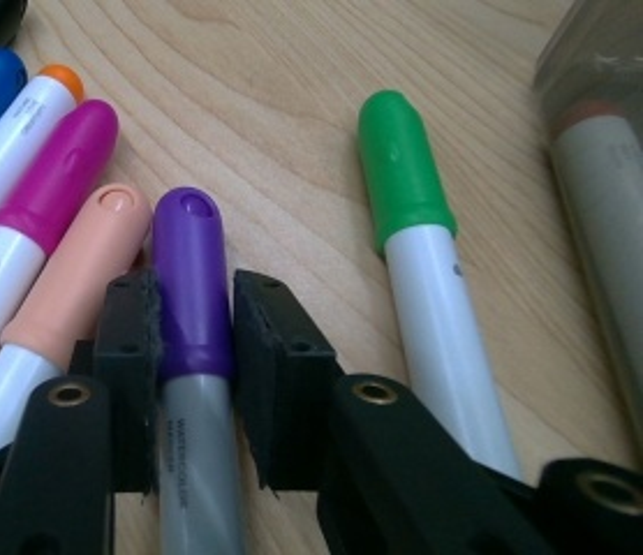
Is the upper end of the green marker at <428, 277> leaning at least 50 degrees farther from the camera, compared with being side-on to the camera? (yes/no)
no
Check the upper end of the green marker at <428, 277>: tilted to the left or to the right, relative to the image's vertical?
left
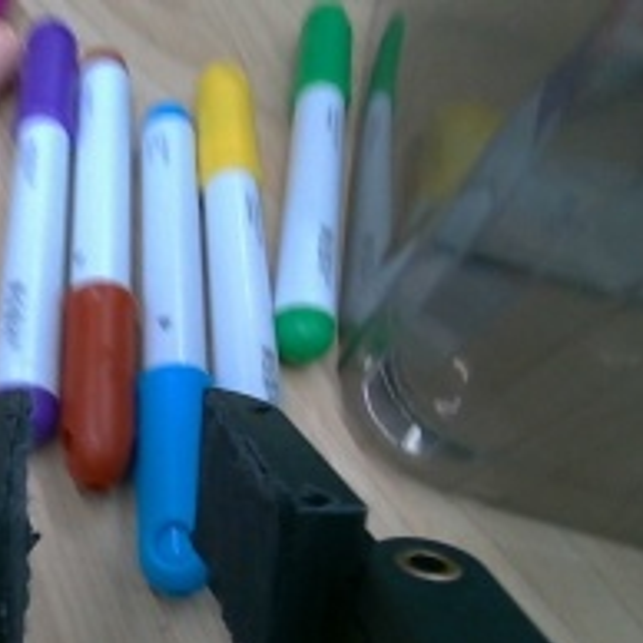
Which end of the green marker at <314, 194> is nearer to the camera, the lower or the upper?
lower
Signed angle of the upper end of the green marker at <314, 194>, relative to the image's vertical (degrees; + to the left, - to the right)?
-4
